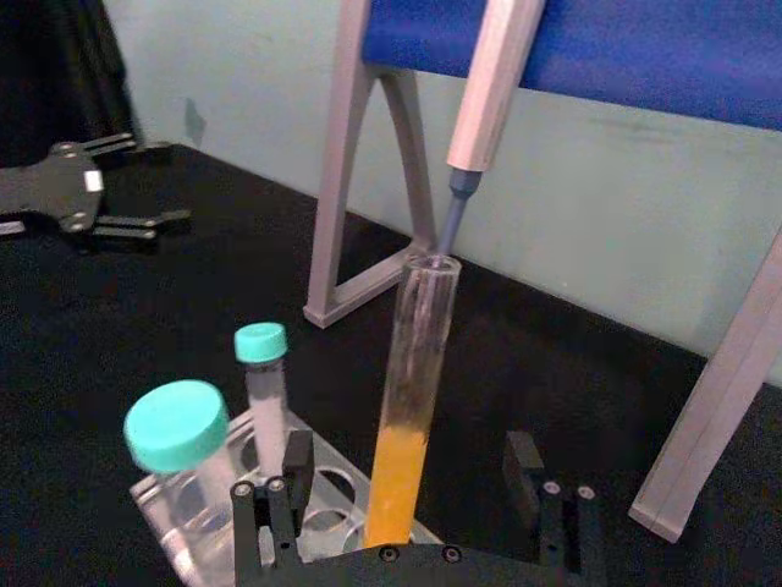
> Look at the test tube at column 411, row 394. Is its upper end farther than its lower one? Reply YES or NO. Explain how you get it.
Ends: upper column 434, row 254; lower column 384, row 551
Axis, lower to upper (right, down, forward): (0.13, -0.92, -0.37)
Result: NO
